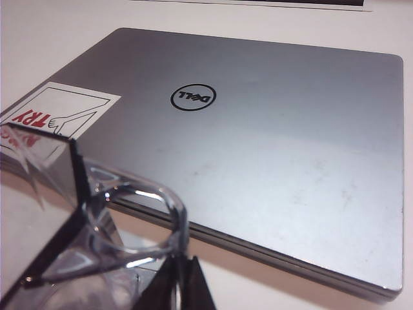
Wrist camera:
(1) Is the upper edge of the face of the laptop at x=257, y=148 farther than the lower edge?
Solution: yes
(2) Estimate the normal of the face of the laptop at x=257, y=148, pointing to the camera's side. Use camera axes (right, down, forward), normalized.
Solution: [-0.10, -0.69, -0.72]
